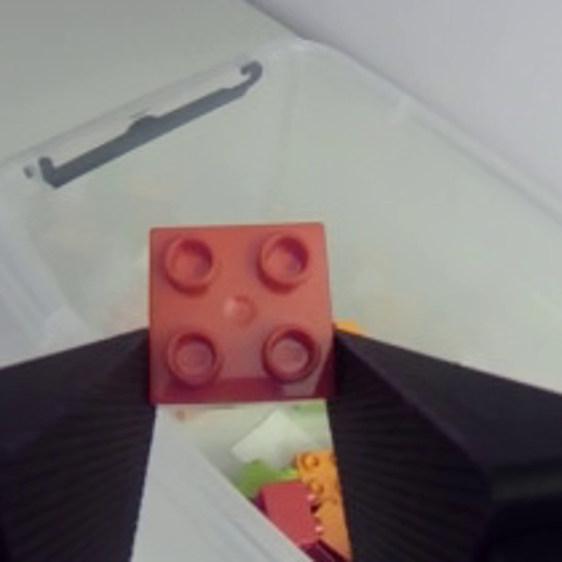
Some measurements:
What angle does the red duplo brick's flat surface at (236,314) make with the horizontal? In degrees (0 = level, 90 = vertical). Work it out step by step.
Normal (right, down, forward): [0.06, -0.22, -0.97]
Up: [0.15, -0.59, -0.79]
Result: 24 degrees

